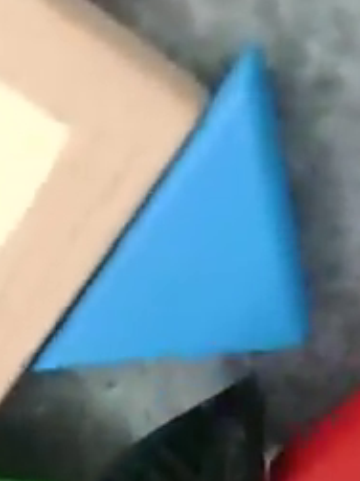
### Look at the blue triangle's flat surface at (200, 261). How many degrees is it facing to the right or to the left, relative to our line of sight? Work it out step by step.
Normal (right, down, forward): x=-0.15, y=0.42, z=-0.89
Result: To the left by 8 degrees.

